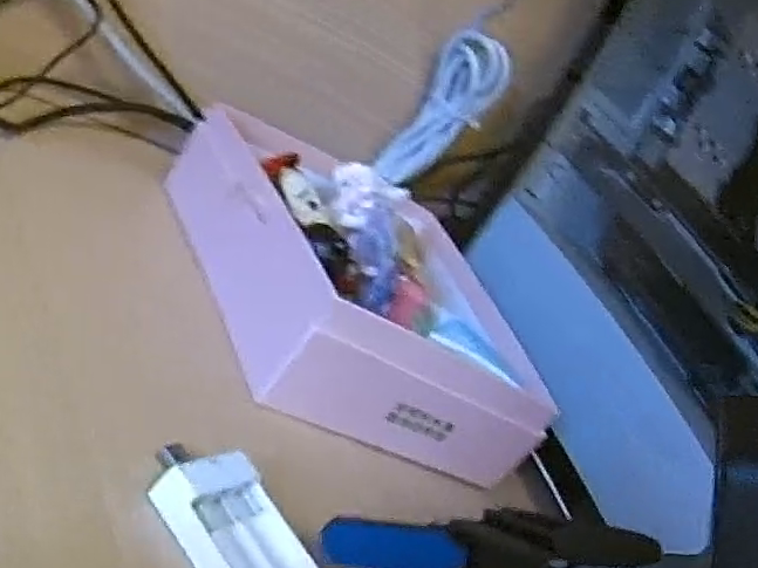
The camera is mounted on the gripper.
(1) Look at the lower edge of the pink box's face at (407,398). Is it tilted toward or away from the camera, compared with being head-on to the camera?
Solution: away
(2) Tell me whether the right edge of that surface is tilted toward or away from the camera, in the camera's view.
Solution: away
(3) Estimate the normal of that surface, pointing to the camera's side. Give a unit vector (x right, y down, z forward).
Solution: [0.43, 0.56, -0.71]
